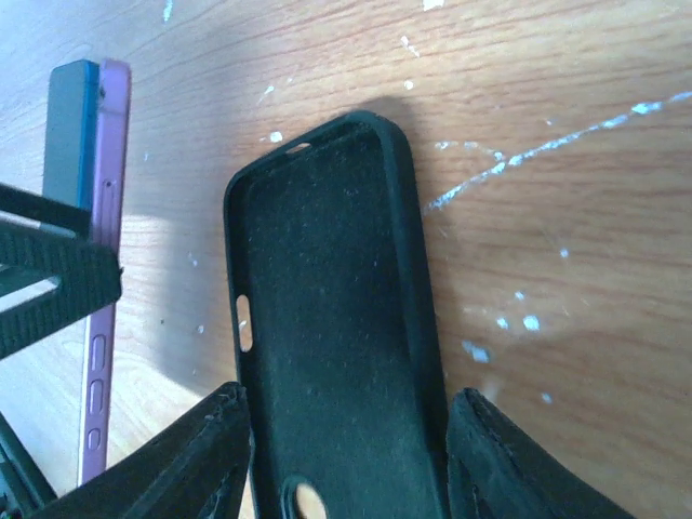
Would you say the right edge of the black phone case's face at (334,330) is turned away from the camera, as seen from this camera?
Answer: No
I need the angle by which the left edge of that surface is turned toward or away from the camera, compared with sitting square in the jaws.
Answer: 40 degrees away from the camera
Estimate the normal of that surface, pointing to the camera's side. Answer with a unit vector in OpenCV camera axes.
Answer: [-0.66, 0.02, -0.75]
